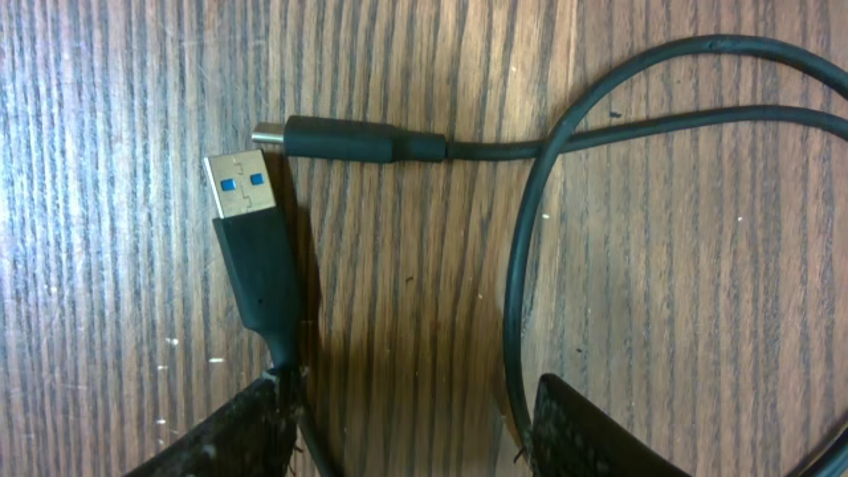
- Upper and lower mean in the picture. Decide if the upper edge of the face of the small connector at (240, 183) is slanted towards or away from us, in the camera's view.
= away
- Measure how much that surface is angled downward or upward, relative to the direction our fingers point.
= 36° up
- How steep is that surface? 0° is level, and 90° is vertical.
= 21°
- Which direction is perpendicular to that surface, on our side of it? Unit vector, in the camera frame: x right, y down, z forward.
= (0.33, -0.18, -0.93)
